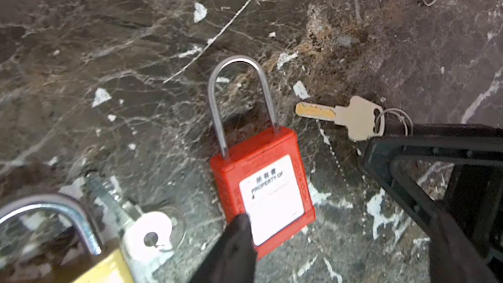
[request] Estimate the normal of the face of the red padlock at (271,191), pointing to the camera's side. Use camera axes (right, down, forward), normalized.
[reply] x=0.39, y=0.20, z=-0.90
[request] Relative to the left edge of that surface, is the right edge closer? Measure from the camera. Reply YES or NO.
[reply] NO
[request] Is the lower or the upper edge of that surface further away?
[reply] lower
